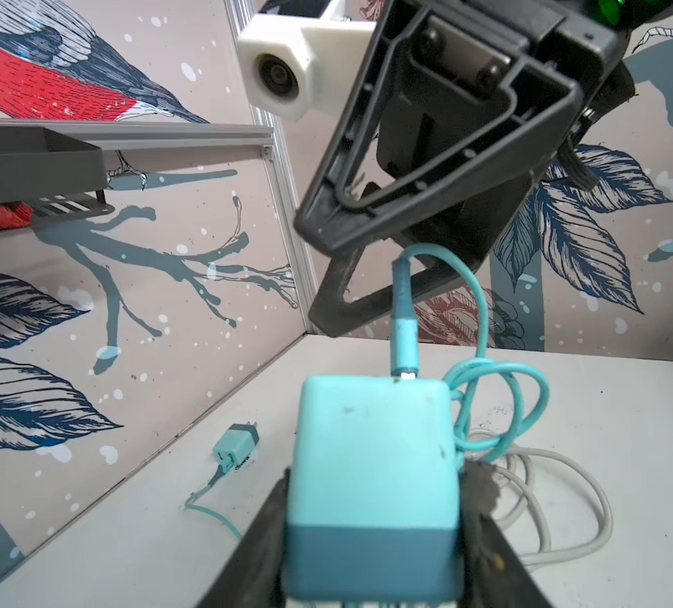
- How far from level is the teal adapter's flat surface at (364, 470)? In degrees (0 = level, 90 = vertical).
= 43 degrees
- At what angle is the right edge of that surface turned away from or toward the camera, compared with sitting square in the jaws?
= toward the camera by 1 degree
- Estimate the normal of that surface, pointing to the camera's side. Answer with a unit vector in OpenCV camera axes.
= x=-0.08, y=-0.47, z=-0.88
